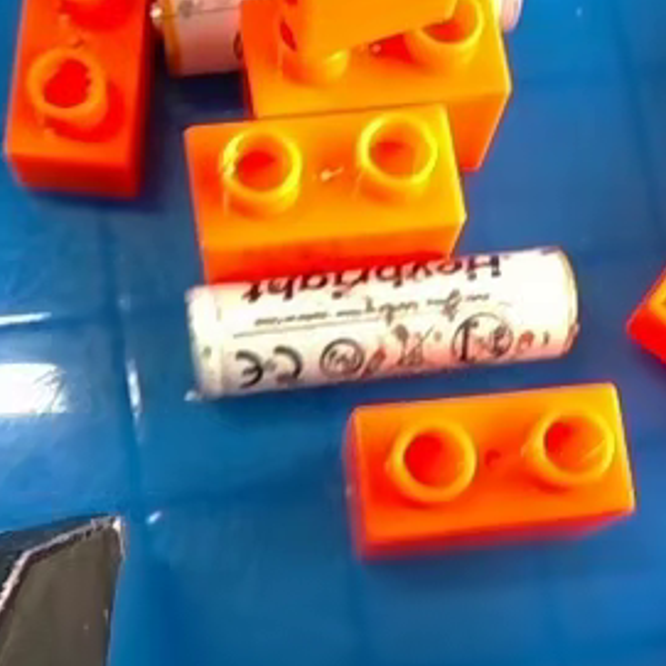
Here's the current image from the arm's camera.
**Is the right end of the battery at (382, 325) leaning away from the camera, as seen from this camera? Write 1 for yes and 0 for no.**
1

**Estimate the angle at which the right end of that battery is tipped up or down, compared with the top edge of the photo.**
up by 8°

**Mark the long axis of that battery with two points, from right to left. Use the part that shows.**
(577, 298) and (191, 352)

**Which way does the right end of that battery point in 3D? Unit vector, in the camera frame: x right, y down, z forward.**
[0.98, -0.14, 0.13]

